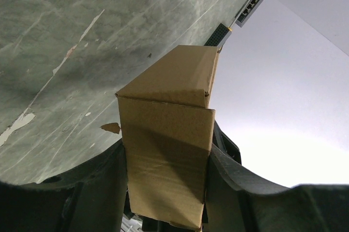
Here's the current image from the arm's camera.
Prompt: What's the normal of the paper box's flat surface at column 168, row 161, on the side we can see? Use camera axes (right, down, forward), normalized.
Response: [-0.20, 0.38, -0.90]

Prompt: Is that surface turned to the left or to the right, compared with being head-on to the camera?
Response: left

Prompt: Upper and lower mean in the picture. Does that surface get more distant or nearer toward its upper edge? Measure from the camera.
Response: nearer

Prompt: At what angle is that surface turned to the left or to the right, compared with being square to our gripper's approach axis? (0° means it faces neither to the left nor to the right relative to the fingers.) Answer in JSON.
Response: {"direction": "left", "degrees": 12}

